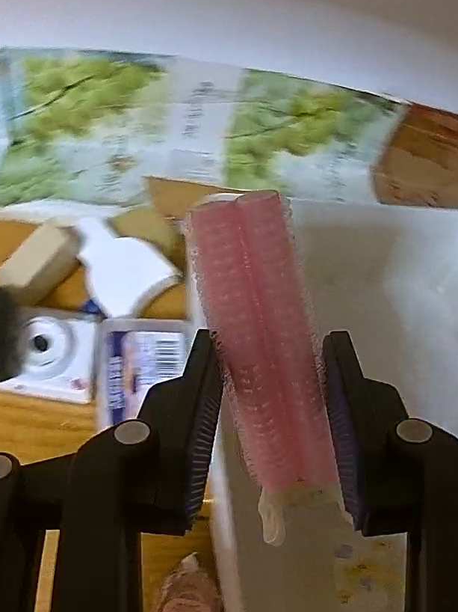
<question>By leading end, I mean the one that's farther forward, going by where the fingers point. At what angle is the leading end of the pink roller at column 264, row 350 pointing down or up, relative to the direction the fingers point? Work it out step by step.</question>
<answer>Ends: upper column 235, row 196; lower column 296, row 503
Axis, lower to upper (right, down, forward): (-0.19, -0.98, -0.10)
Fingers: (0.07, -0.42, 0.90)
Result: 72 degrees up</answer>
